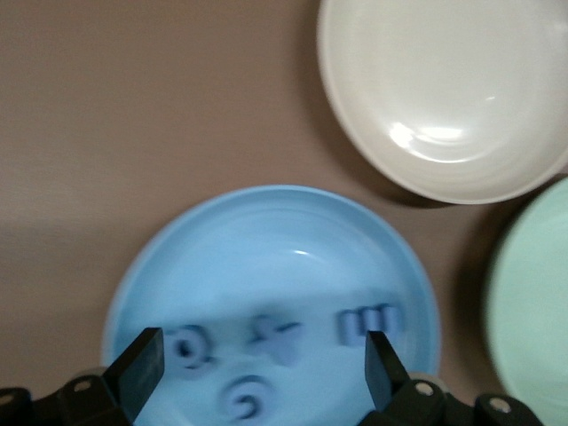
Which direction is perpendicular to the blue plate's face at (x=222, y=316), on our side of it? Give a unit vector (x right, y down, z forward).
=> (0.16, 0.01, -0.99)
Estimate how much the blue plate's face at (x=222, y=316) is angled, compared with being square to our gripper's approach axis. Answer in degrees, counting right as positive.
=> 10
